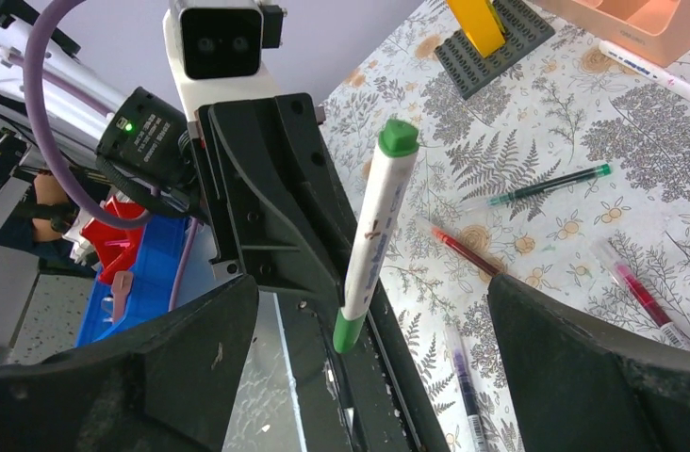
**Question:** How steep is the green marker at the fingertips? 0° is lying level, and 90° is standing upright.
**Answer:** 41 deg

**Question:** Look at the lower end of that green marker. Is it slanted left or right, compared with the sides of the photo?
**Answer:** left

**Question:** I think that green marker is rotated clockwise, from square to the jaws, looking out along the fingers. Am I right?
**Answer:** yes

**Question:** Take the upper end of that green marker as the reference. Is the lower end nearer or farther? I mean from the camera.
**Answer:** farther

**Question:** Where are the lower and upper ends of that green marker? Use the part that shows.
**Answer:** [343, 353] and [404, 121]

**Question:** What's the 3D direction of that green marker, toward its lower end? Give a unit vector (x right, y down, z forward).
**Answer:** x=-0.13, y=0.70, z=0.70

